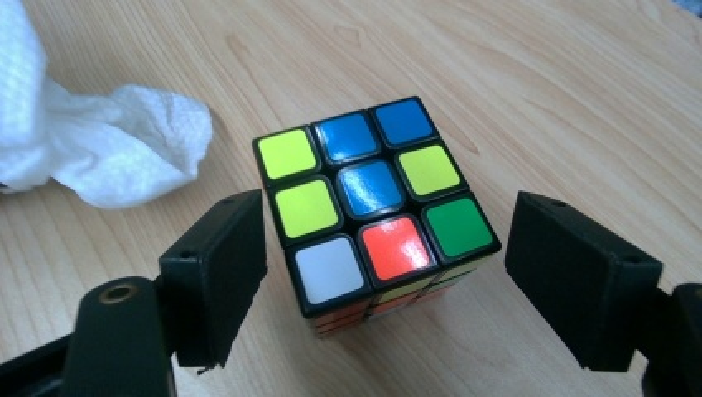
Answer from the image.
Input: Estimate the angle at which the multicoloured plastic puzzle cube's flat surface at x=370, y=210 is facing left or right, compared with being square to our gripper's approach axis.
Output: 1° right.
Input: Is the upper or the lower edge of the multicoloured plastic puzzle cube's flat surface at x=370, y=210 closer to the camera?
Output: The lower edge.
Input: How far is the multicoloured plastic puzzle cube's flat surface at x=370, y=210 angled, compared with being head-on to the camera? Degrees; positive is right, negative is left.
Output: 4
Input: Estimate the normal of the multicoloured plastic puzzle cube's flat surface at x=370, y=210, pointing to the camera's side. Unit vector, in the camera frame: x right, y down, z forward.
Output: [0.02, -0.39, -0.92]
